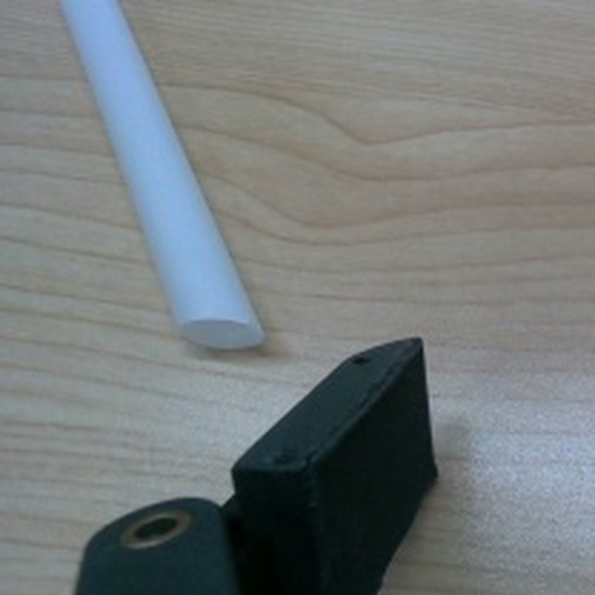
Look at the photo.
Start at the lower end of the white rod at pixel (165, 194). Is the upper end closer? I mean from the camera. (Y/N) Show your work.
Ends: upper (87, 0); lower (228, 354)
Axis, lower to upper (right, down, forward): [-0.29, -0.70, 0.65]
Result: N
